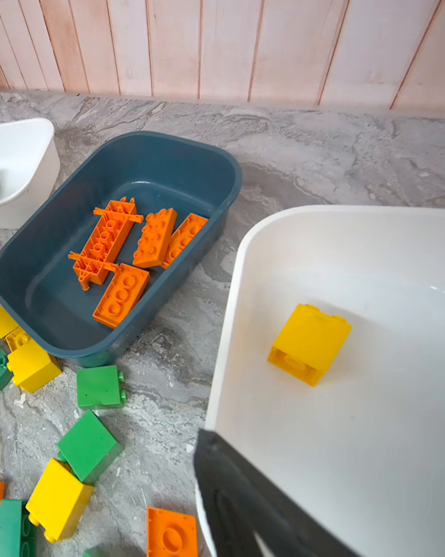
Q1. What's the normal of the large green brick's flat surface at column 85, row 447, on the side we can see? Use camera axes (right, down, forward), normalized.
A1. (0.04, -0.52, -0.85)

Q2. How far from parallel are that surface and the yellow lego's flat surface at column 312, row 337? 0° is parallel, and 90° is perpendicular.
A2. 1°

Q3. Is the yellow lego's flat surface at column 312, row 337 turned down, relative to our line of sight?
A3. Nope

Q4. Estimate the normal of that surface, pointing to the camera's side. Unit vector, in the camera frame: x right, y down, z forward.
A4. (0.03, -0.52, -0.86)

